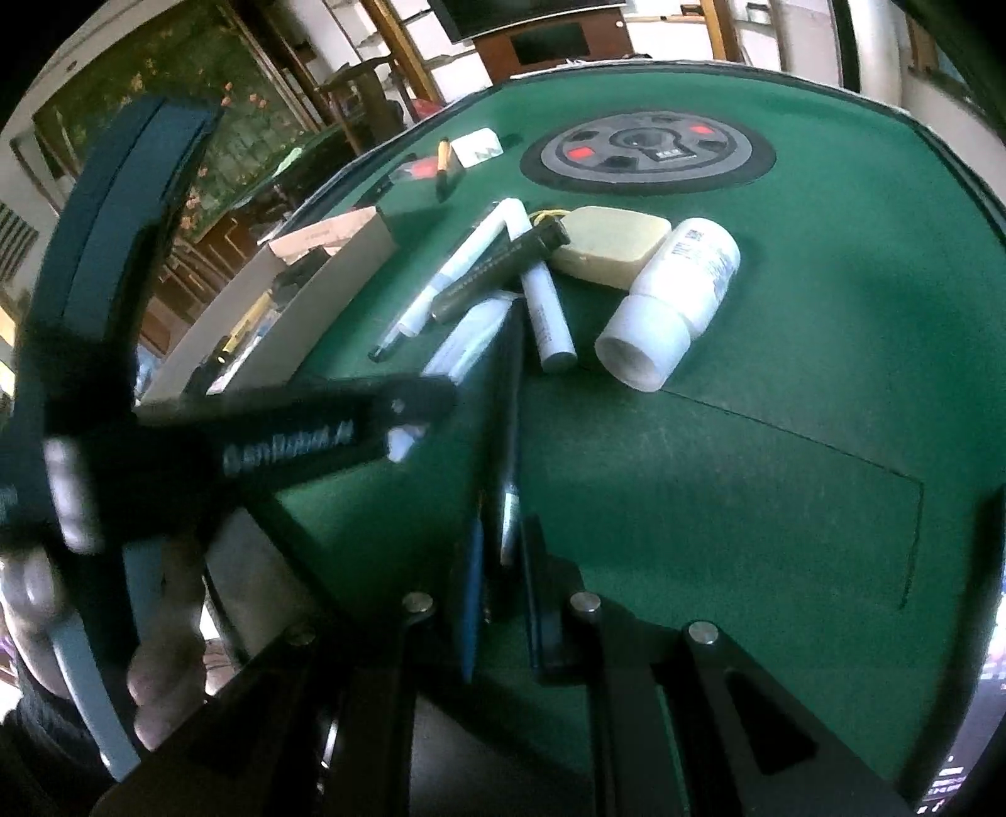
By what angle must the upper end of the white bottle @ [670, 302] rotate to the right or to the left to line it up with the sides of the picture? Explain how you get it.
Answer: Ends: upper [717, 223]; lower [620, 380]
Result: Turn it left by 32°
